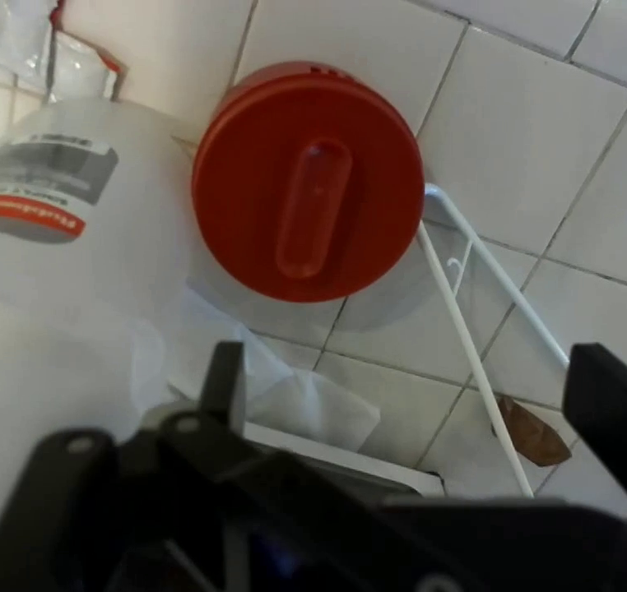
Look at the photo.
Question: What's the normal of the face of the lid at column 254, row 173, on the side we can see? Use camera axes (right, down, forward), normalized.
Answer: (0.06, 0.52, -0.85)

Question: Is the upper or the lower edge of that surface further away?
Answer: Lower

